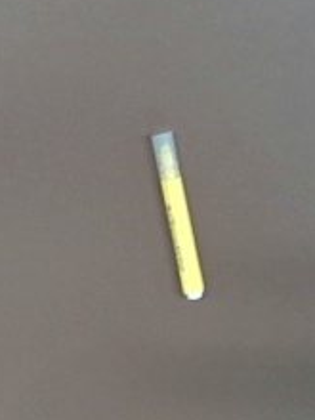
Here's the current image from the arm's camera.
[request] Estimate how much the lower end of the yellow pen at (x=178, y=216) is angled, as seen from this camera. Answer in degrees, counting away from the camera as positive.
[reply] 13
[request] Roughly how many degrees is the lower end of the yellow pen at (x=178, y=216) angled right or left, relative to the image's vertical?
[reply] right by 12 degrees
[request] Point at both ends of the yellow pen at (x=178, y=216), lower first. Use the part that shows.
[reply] (x=195, y=299) and (x=161, y=132)
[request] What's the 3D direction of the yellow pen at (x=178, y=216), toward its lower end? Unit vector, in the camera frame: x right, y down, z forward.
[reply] x=0.20, y=0.96, z=0.20
